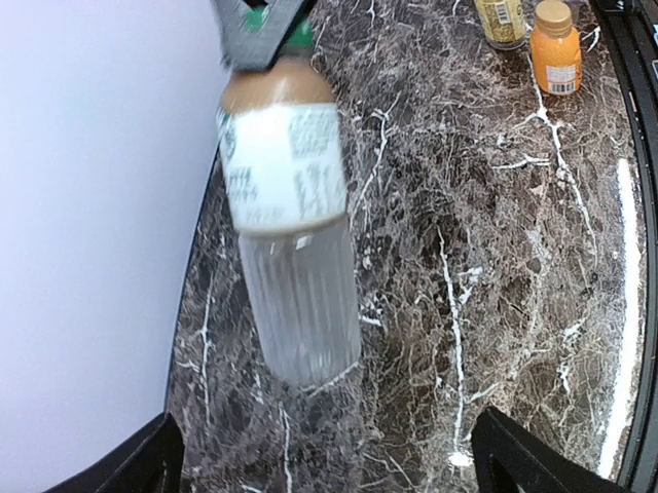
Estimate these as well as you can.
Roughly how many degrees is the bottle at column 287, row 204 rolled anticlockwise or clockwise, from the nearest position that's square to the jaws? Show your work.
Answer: Ends: upper column 262, row 23; lower column 317, row 384
Axis, lower to upper (right, down, forward): (-0.11, -0.93, -0.36)
Fingers: (-0.02, -0.40, 0.92)
Result: 6° anticlockwise
